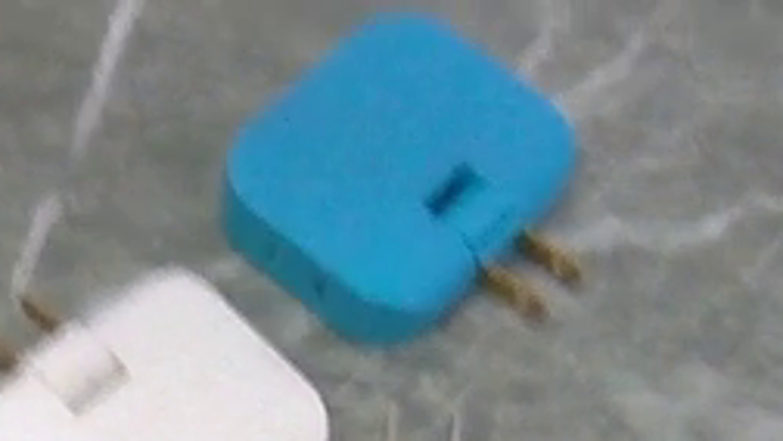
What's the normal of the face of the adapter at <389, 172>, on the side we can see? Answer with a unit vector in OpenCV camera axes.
x=0.20, y=-0.58, z=-0.79
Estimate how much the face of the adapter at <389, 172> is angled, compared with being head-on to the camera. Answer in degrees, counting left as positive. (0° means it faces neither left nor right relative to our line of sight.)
-14
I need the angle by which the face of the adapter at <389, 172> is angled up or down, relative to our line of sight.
38° up
